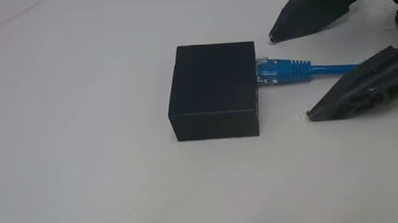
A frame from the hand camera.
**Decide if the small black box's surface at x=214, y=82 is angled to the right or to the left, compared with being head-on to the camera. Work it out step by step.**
Normal (right, down, forward): (-0.22, -0.70, -0.68)
Result: To the left

